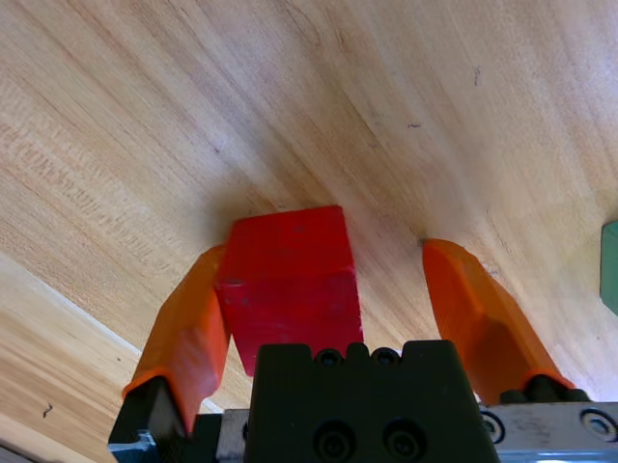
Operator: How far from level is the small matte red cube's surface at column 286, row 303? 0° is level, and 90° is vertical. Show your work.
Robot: Normal (right, down, forward): (-0.05, 0.44, -0.90)
Up: (0.02, 0.49, -0.87)
Result: 5°.
